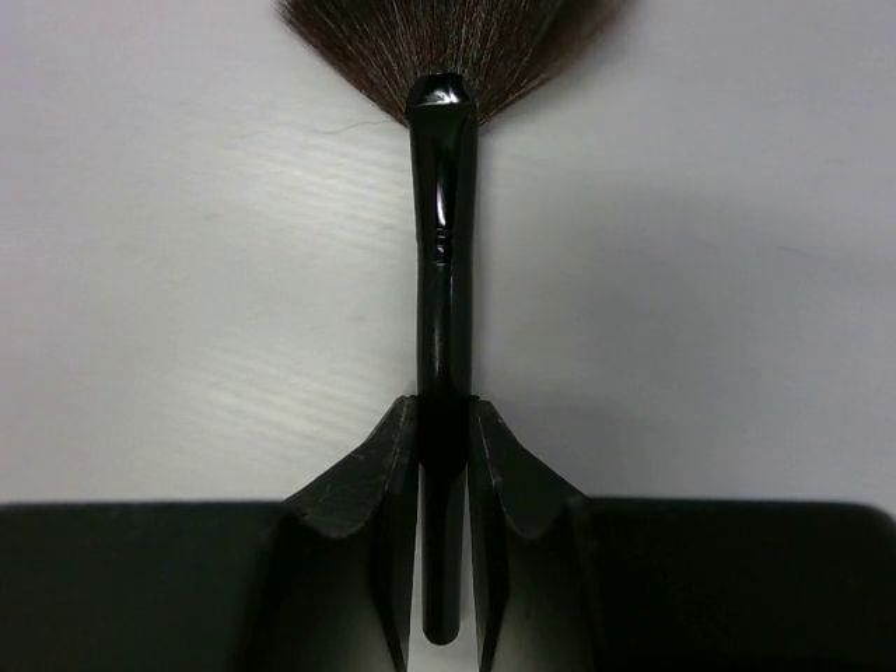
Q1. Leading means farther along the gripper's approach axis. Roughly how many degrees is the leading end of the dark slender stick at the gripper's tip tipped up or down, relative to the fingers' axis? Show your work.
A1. Ends: upper (447, 74); lower (442, 643)
Axis, lower to upper (right, down, forward): [0.01, -0.99, -0.17]
Fingers: [0.00, -0.76, 0.65]
Result: up by 50 deg

